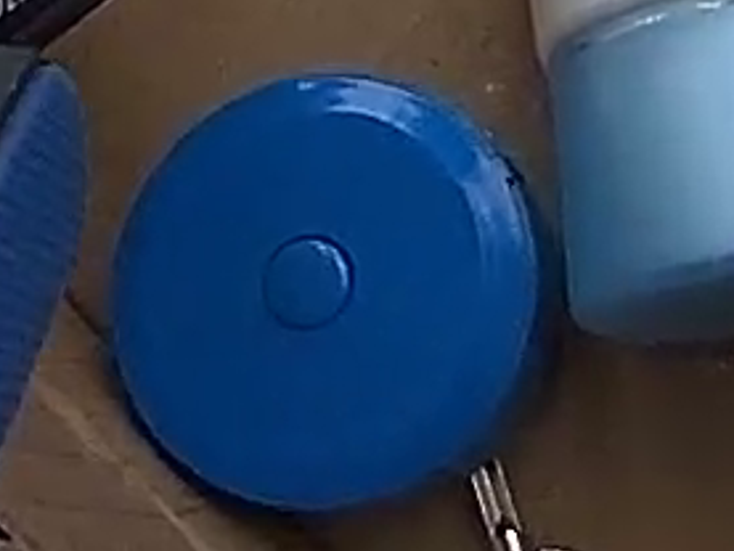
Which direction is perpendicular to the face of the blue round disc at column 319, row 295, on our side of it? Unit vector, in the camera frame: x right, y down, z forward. (-0.32, -0.15, -0.94)
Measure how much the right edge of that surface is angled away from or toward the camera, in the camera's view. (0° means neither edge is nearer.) 21 degrees toward
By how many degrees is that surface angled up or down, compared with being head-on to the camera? 8 degrees up
